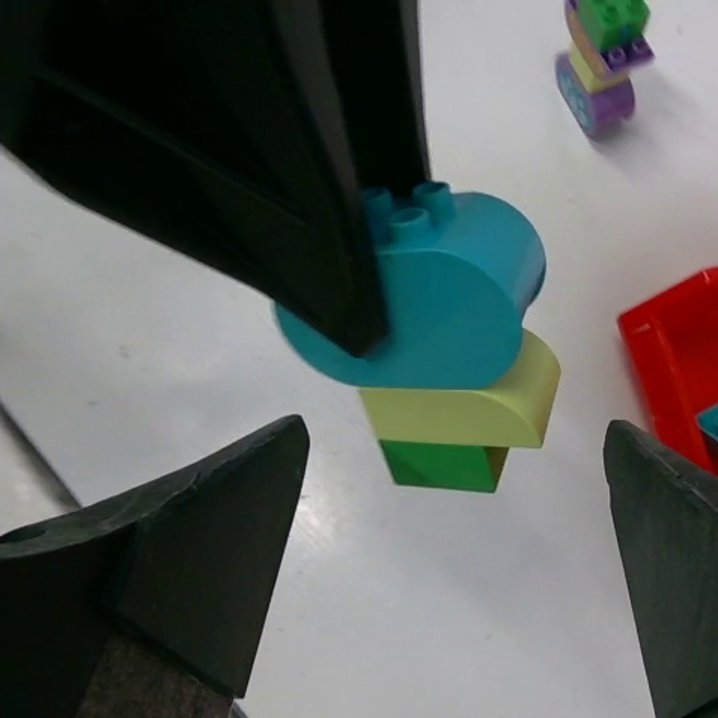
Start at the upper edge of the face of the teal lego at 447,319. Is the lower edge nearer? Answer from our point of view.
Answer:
nope
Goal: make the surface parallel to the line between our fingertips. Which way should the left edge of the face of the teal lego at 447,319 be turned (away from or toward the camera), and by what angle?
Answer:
turn it toward the camera by 14 degrees
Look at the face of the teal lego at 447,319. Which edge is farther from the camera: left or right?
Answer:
left
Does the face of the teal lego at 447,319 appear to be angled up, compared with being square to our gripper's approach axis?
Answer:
yep
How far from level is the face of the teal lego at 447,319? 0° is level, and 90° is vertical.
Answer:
54 degrees
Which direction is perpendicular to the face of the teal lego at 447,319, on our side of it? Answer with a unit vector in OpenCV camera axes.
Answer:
(-0.40, 0.61, -0.68)
